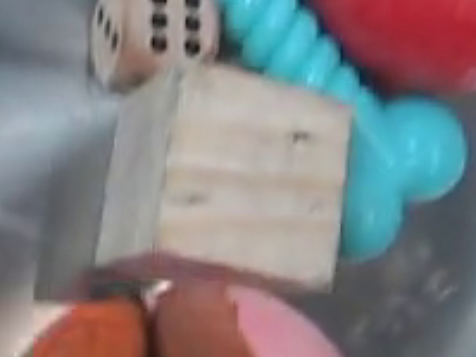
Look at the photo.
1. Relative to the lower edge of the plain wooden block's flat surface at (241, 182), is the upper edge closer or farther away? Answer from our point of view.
Farther away
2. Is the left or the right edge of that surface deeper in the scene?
Right
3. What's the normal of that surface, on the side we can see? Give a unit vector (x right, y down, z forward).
[0.41, -0.16, -0.90]
